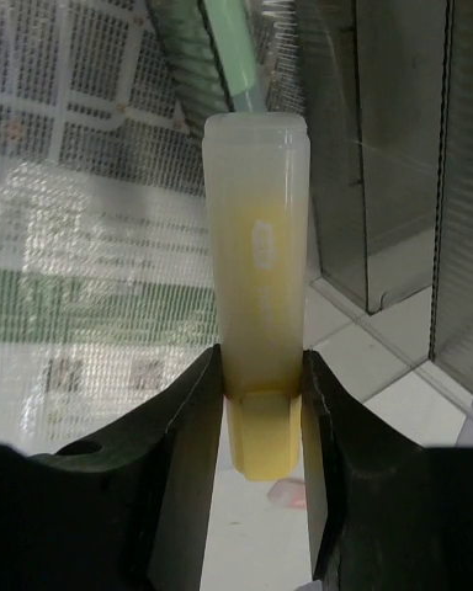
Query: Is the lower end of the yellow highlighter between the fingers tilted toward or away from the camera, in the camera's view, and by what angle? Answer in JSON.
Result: {"direction": "away", "degrees": 26}
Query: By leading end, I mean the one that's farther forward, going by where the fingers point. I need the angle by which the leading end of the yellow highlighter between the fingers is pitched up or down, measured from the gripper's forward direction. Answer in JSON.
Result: {"direction": "up", "degrees": 62}
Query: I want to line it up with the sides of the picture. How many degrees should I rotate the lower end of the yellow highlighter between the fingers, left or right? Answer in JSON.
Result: {"turn": "left", "degrees": 1}
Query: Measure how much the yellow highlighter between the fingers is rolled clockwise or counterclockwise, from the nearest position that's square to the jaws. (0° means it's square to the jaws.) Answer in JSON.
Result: {"direction": "counterclockwise", "degrees": 1}
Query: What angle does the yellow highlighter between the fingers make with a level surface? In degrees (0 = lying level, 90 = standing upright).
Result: 9 degrees
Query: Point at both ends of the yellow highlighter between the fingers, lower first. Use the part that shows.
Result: x=265, y=479 and x=256, y=113
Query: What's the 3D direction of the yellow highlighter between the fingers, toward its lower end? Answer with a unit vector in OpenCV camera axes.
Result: (0.04, 0.93, 0.37)
